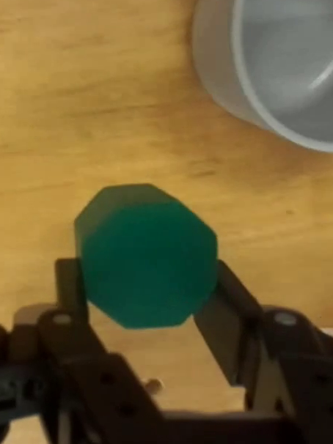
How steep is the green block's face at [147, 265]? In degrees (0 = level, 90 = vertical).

5°.

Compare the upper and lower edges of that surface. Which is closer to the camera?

Upper.

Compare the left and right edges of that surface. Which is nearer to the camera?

Left.

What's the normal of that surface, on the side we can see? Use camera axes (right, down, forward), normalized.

[0.23, 0.27, -0.94]

